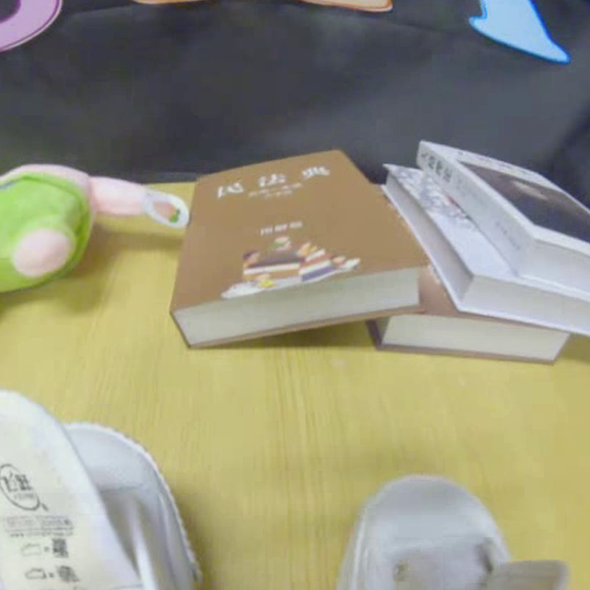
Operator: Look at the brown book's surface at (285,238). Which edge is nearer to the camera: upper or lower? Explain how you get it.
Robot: Normal (right, down, forward): x=-0.19, y=-0.77, z=-0.61
Result: lower
